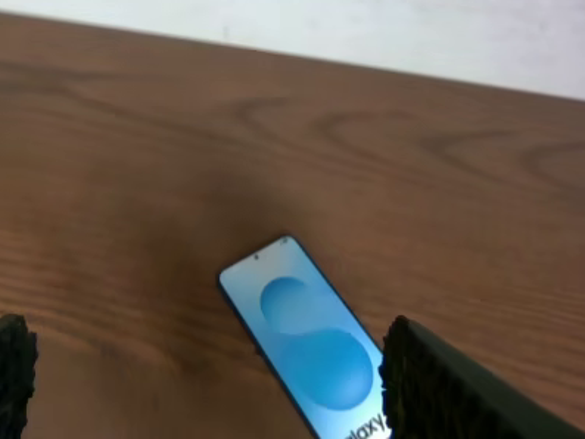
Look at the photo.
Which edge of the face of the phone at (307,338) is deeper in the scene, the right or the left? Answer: Right.
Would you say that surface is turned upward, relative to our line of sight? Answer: Yes.
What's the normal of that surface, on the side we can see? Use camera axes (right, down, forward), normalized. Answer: [0.16, -0.48, -0.86]
